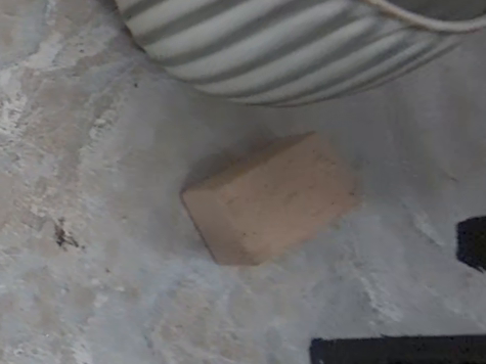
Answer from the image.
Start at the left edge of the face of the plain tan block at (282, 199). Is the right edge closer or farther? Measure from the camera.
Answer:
farther
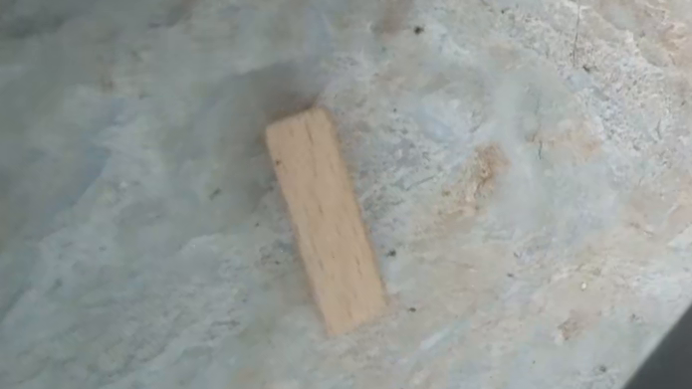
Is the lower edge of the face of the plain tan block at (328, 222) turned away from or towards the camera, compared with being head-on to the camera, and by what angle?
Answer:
towards by 2°
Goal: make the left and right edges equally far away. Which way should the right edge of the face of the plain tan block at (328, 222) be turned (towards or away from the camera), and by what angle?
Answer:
turn it towards the camera by 3°
